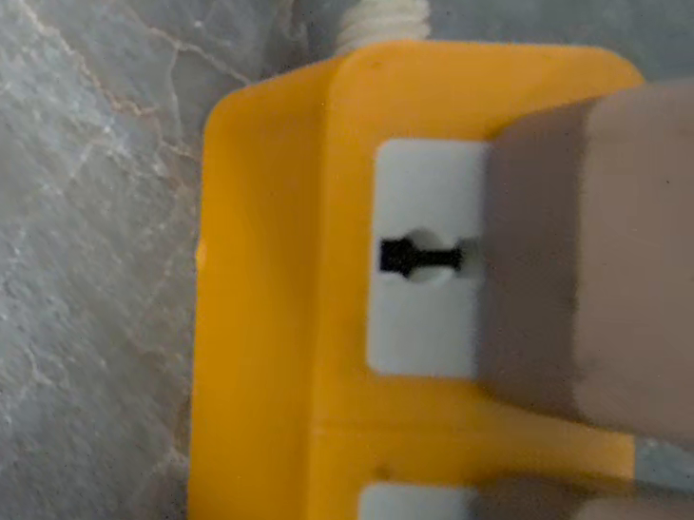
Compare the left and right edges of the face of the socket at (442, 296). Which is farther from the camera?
The right edge.

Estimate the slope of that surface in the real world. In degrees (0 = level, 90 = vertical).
1 degree.

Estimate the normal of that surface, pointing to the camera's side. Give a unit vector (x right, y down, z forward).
[0.63, 0.00, -0.78]

